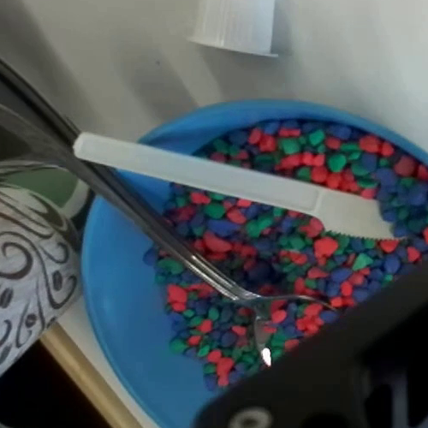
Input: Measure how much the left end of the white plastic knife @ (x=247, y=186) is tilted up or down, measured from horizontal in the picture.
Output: up by 15°
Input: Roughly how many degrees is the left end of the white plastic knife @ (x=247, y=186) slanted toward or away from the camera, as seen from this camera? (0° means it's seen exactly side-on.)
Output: toward by 11°
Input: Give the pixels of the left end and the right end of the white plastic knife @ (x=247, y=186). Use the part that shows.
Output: (x=75, y=141) and (x=396, y=225)
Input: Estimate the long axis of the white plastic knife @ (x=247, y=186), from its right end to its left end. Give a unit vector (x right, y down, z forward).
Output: x=-0.96, y=-0.25, z=-0.15
